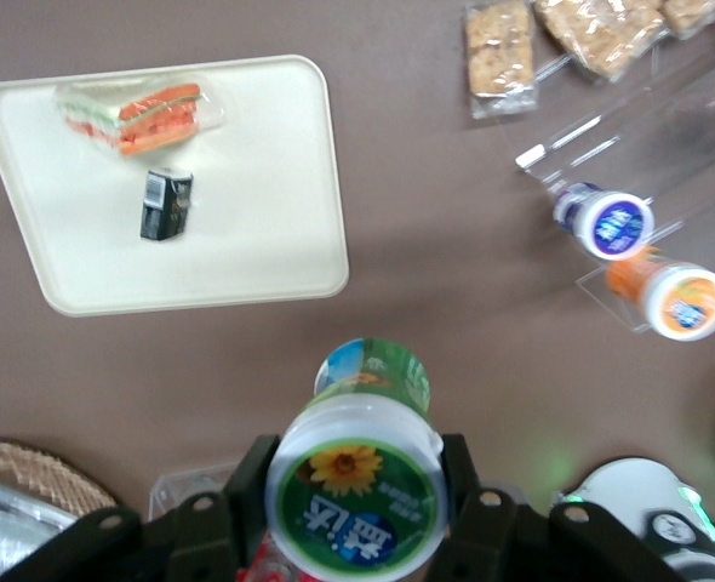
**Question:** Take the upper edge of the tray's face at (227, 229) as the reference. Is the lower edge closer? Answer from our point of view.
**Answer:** Nope

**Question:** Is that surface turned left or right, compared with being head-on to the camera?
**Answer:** Left

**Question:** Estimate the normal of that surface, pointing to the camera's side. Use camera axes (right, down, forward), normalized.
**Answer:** x=-0.09, y=0.33, z=-0.94

